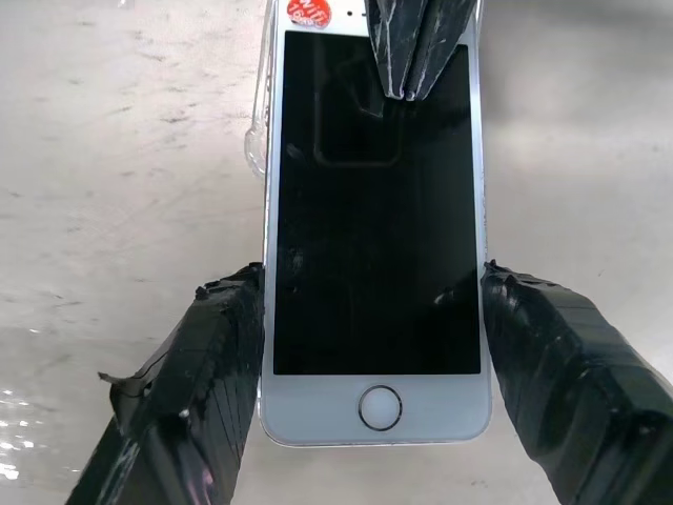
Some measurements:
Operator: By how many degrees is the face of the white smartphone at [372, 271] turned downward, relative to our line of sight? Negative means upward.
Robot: -6
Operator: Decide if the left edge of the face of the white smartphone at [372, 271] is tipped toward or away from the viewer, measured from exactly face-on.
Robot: toward
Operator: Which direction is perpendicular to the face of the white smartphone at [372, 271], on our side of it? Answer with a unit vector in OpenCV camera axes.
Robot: [0.07, -0.16, -0.99]
